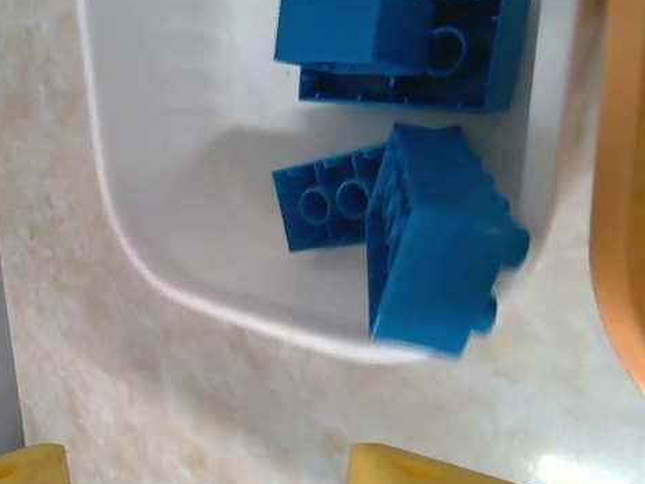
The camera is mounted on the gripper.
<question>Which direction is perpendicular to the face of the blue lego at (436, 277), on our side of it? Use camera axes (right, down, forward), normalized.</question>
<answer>x=0.05, y=0.43, z=-0.90</answer>
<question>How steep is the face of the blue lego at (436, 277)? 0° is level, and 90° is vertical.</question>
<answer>39°.</answer>
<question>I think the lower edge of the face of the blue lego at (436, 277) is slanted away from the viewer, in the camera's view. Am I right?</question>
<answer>Yes.</answer>
